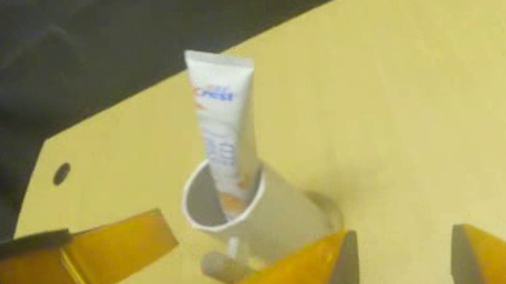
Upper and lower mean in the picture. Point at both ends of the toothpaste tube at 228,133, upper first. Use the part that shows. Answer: 218,48 and 244,216
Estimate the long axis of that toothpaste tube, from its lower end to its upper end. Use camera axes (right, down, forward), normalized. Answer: (-0.09, -0.86, -0.51)
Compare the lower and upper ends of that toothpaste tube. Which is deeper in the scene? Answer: The lower end.
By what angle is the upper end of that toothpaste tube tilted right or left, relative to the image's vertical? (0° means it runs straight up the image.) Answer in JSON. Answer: {"direction": "left", "degrees": 9}
